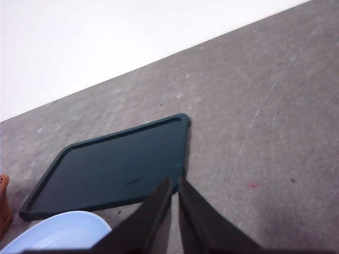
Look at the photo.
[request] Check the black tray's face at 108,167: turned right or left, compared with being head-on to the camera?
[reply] Left.
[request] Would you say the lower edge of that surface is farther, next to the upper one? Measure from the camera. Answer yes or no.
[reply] No.
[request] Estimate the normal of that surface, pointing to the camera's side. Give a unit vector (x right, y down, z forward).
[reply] x=-0.40, y=-0.76, z=-0.51
